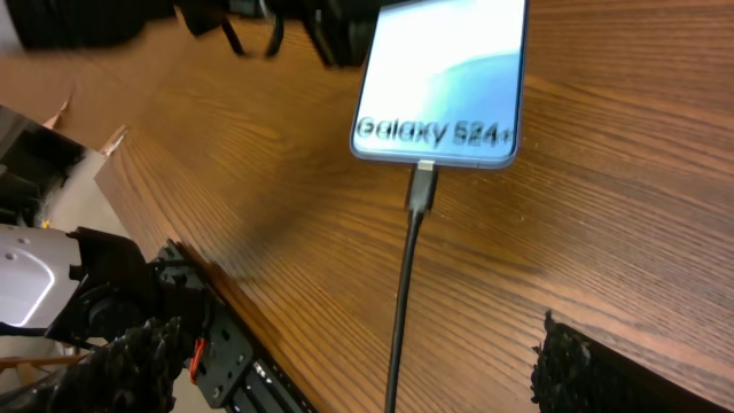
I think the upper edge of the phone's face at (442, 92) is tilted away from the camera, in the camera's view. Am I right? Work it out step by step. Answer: Normal (right, down, forward): [-0.21, -0.33, -0.92]
Result: yes
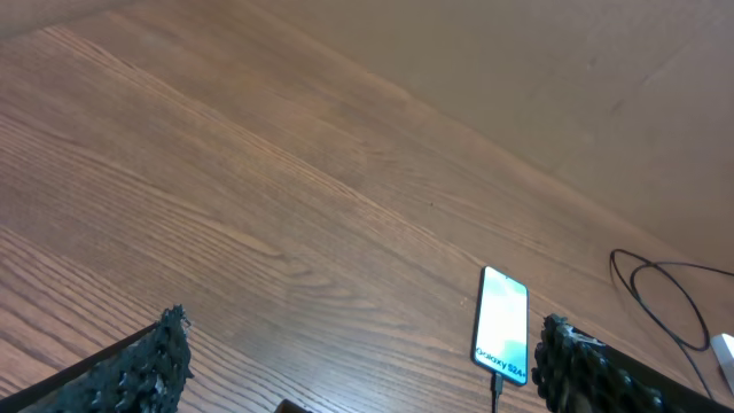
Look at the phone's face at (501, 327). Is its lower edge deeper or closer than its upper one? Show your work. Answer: Normal (right, down, forward): [0.37, -0.62, -0.69]
Result: closer
